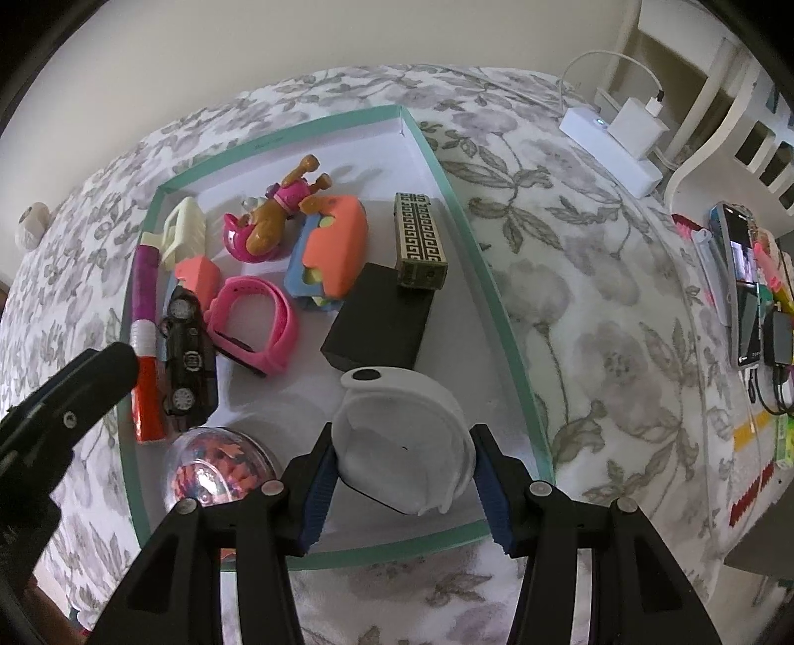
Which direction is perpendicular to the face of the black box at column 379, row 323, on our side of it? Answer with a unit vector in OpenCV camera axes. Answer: [-0.02, -0.40, -0.91]
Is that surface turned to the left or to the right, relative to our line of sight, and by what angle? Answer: left by 5 degrees
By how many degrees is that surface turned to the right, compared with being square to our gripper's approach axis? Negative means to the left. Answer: -1
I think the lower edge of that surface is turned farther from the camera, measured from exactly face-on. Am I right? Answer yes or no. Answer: no
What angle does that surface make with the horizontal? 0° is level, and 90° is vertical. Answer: 2 degrees
